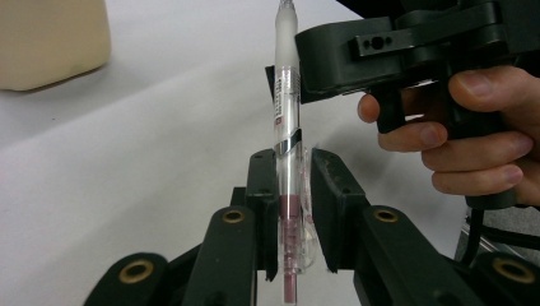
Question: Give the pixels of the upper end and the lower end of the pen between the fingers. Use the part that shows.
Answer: (285, 0) and (291, 304)

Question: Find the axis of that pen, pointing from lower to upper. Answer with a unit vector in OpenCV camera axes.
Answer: x=0.01, y=-0.92, z=0.38

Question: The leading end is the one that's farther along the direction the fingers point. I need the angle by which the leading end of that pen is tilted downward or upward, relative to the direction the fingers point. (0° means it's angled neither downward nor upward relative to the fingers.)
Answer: 50 degrees upward

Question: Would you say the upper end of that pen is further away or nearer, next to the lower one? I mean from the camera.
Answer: further away

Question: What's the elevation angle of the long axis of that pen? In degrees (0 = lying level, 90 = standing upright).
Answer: 15 degrees

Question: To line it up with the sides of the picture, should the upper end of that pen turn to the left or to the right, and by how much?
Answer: turn it 1 degree to the right

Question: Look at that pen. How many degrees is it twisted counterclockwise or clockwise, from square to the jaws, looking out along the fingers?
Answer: 0 degrees

